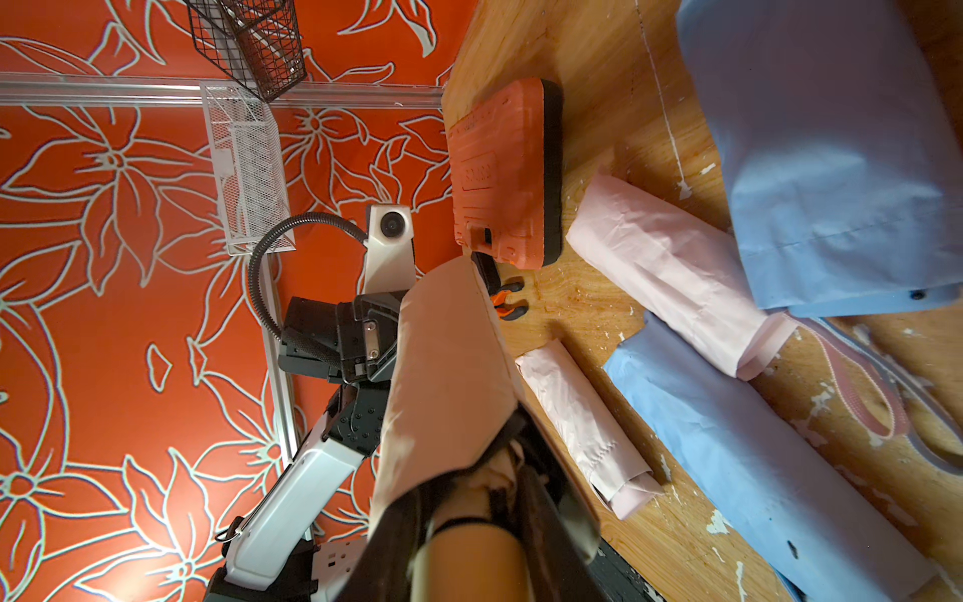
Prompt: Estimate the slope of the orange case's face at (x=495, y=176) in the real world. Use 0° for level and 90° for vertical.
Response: 2 degrees

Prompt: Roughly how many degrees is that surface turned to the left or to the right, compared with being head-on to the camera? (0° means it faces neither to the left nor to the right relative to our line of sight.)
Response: left by 65 degrees

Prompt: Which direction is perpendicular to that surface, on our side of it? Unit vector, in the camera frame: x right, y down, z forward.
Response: x=-0.92, y=0.16, z=-0.36

